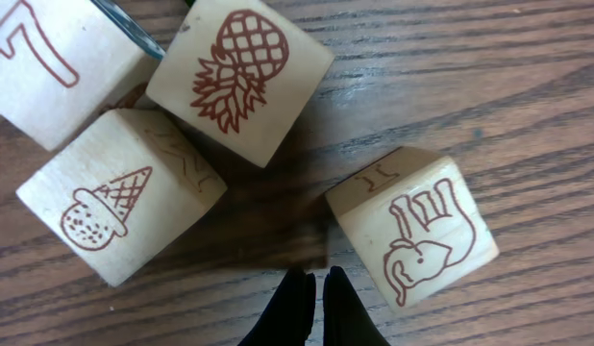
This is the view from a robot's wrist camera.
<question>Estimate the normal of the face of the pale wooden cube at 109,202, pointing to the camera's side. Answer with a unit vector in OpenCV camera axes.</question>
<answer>x=0.05, y=0.17, z=-0.98</answer>
